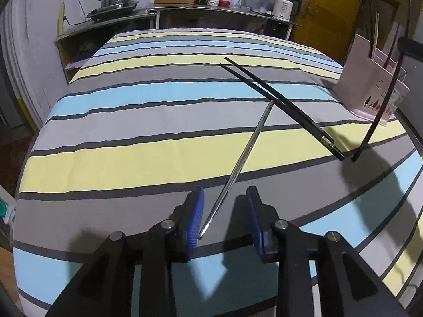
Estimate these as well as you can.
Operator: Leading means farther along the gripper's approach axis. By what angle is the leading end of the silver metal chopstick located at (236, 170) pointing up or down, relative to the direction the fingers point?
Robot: up by 30°
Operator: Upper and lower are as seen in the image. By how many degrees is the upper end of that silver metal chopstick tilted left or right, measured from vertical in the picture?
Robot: right by 28°
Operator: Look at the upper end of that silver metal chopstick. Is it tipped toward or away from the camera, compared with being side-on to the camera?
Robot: away from the camera
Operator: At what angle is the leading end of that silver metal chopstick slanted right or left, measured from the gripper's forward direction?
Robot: right by 29°
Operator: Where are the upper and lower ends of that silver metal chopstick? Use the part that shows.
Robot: (272, 100) and (198, 238)
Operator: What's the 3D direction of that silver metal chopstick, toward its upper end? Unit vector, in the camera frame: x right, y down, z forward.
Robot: x=0.48, y=-0.68, z=0.55
